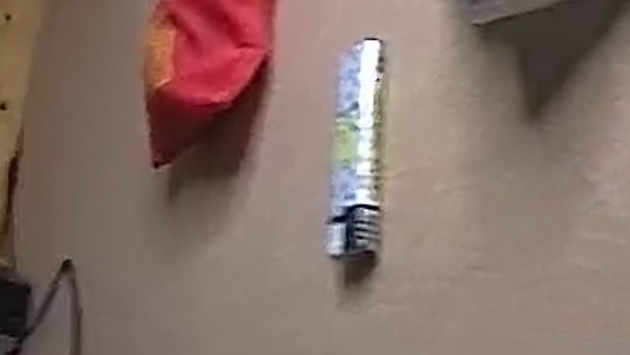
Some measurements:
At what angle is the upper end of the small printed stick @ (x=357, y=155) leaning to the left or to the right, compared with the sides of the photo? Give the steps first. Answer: Ends: upper (x=365, y=37); lower (x=354, y=272)
Result: 3 degrees right
